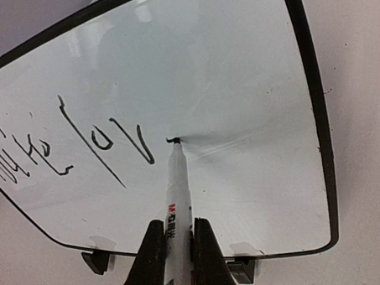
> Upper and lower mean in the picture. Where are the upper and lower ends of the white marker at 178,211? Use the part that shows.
177,138 and 178,284
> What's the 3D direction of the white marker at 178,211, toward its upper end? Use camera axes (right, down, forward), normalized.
[-0.04, -0.47, 0.88]
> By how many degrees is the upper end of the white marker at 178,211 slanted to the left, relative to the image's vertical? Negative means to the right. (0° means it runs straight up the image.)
0
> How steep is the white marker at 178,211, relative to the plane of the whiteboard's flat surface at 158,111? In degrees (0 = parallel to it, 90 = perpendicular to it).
68°
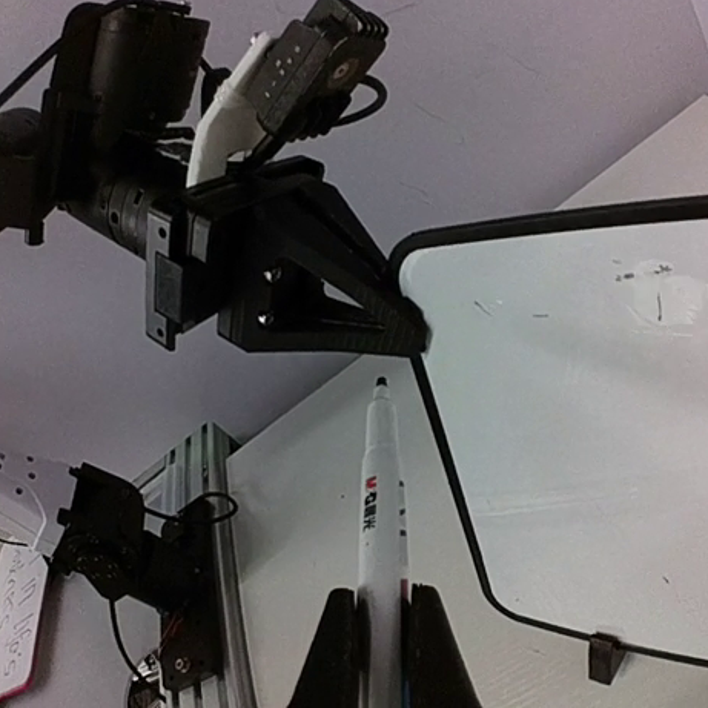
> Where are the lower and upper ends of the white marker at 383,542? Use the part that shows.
384,707 and 383,377
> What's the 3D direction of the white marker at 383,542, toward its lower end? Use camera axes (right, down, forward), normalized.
[-0.05, 0.47, -0.88]
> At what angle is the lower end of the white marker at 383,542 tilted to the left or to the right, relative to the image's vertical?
0°
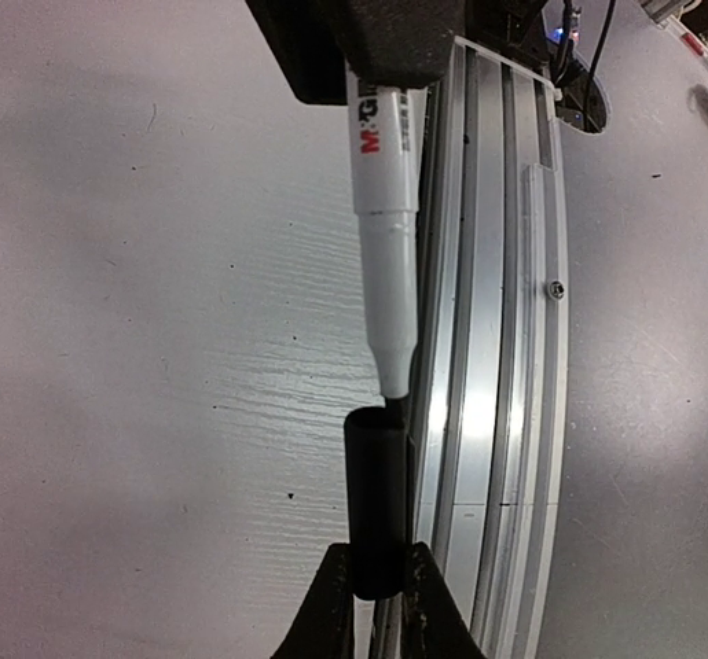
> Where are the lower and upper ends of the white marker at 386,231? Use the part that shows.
397,397 and 375,65
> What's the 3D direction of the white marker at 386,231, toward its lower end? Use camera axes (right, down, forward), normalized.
[0.08, 0.96, 0.26]
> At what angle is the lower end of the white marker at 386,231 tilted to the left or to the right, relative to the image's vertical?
right by 4°
